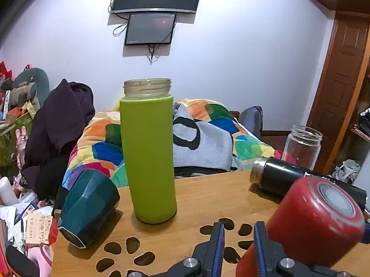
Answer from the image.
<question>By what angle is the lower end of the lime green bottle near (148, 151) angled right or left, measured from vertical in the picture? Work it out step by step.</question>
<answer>Ends: lower (158, 223); upper (147, 78)
Result: 4° right</answer>
